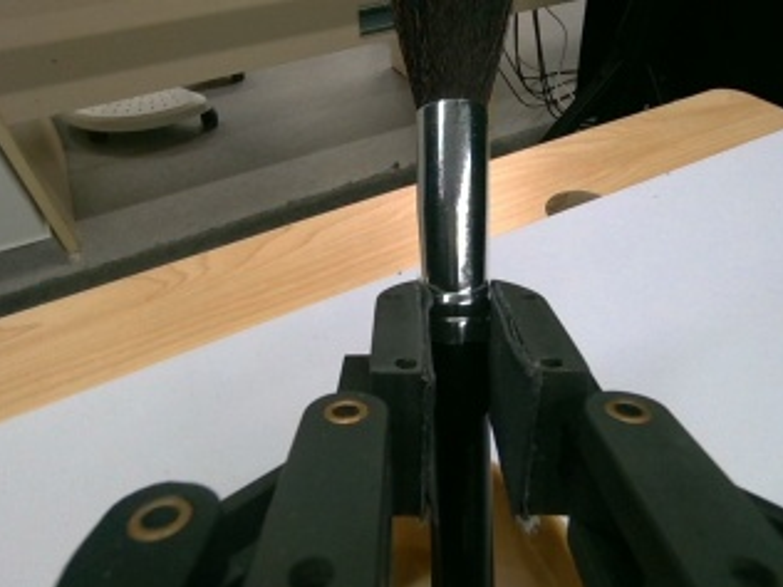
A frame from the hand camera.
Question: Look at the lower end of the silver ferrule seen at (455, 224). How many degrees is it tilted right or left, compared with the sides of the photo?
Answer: 2° right

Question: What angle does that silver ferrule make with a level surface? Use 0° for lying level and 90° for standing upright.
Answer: 45°

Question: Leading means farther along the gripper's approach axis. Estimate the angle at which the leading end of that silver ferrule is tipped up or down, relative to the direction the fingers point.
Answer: 73° up

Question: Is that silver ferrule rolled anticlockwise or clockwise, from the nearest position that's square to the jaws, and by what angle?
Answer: 2° anticlockwise

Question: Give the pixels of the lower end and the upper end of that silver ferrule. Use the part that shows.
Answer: (459, 343) and (450, 99)

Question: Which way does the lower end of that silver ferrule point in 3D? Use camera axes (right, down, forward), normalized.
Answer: (0.04, 1.00, 0.00)

